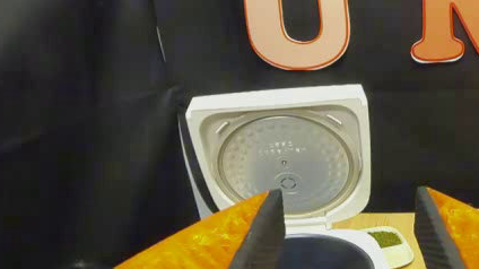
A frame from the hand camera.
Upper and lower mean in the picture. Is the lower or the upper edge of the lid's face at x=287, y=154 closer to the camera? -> Upper.
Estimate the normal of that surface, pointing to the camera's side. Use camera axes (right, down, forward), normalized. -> [-0.21, 0.51, -0.84]
